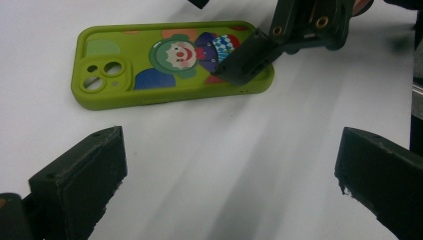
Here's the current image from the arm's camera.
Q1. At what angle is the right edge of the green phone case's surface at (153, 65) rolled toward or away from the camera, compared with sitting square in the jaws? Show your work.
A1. Normal (right, down, forward): x=0.12, y=-0.51, z=-0.85
Line between the fingertips: x=1.00, y=0.00, z=0.00
Result: 7 deg away from the camera

